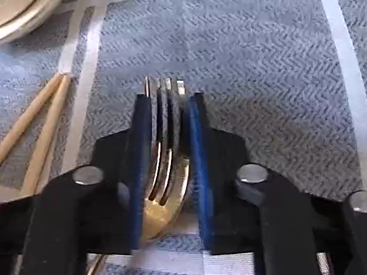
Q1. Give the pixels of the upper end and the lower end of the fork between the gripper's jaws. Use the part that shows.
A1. (170, 77) and (163, 241)

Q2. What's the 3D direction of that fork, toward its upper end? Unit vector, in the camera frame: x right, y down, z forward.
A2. [0.04, -0.99, -0.17]

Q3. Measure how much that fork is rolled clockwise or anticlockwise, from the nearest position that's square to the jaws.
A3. 2° clockwise

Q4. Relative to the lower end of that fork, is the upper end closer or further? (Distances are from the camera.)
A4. closer

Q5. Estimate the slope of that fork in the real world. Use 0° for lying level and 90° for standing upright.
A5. 30°

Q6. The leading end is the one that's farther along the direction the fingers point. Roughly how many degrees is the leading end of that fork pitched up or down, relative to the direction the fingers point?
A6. 66° up

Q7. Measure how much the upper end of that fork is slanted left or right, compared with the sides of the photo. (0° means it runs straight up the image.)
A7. 2° right

